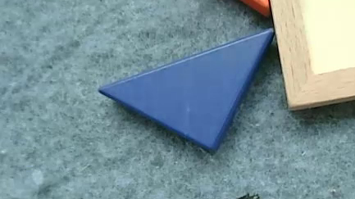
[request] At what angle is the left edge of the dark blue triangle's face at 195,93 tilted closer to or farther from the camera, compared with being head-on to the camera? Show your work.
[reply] Normal (right, down, forward): (-0.28, -0.19, -0.94)
Result: farther by 14°
